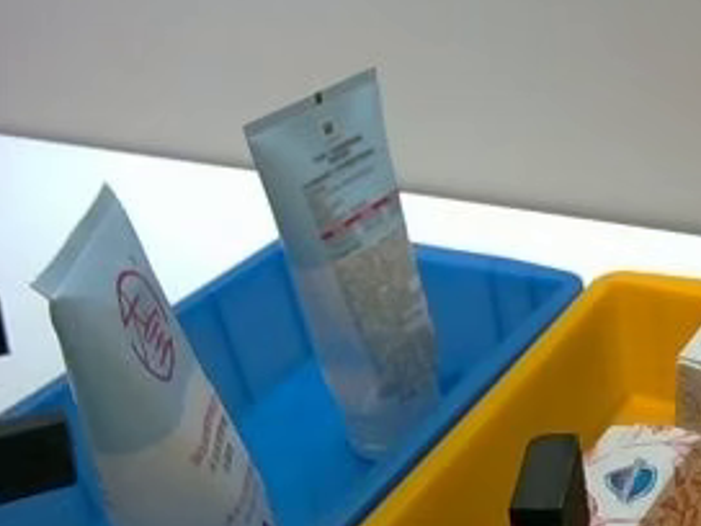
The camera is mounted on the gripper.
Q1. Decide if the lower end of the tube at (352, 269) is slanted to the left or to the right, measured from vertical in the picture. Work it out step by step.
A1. Ends: lower (401, 451); upper (301, 78)
Result: Right.

